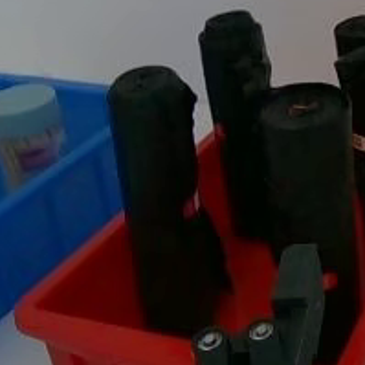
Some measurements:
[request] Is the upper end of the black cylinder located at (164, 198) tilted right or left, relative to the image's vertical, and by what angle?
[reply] Left by 12 degrees.
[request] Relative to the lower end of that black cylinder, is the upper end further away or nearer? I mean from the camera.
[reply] Nearer.
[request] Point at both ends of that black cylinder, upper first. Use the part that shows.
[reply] (136, 68) and (194, 333)
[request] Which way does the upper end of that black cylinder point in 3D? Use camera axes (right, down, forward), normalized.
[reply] x=-0.18, y=-0.82, z=-0.55
